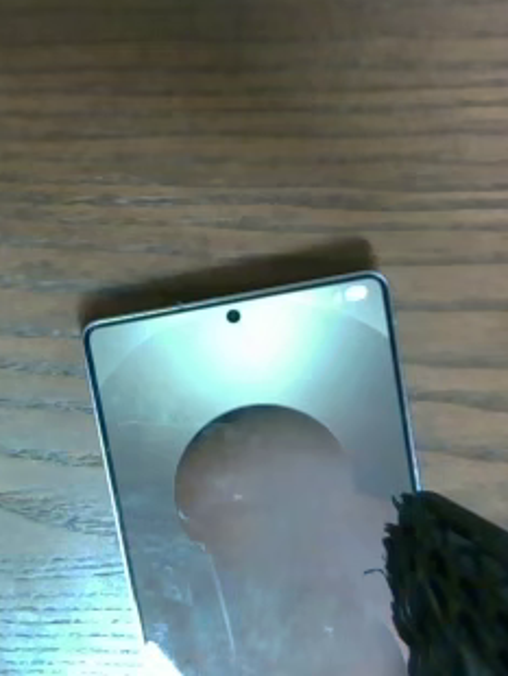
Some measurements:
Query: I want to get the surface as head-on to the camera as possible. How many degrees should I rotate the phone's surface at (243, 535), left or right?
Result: turn it 16° left
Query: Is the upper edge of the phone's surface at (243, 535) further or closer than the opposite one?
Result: closer
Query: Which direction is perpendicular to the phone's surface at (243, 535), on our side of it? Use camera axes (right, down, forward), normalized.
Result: x=0.27, y=0.25, z=-0.93
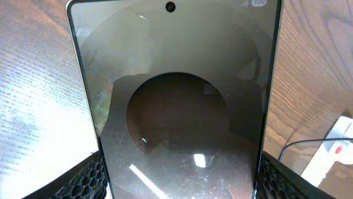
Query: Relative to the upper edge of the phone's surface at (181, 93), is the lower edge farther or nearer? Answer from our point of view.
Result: farther
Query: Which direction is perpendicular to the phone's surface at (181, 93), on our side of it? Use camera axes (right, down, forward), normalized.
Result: x=-0.03, y=0.37, z=-0.93
